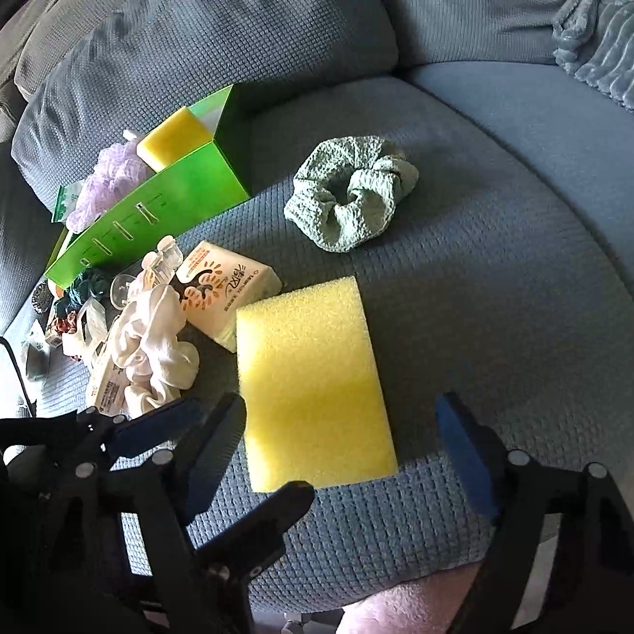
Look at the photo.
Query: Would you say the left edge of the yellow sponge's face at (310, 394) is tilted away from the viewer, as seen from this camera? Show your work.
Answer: Normal (right, down, forward): (-0.28, -0.37, -0.89)
Result: yep
